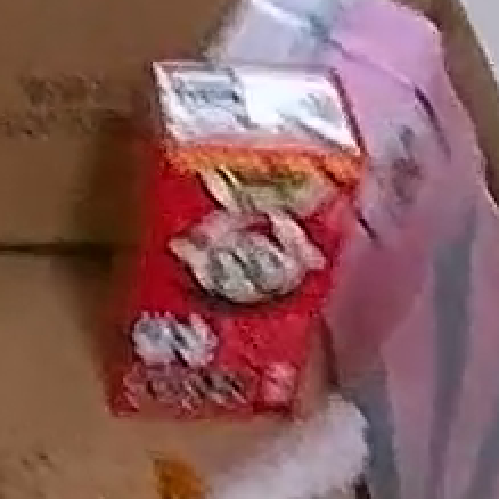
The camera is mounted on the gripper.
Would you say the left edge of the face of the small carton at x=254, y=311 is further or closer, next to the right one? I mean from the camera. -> Closer.
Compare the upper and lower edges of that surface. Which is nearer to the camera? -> Upper.
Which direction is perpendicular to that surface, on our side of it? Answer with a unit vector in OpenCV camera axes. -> (0.18, 0.65, -0.74)
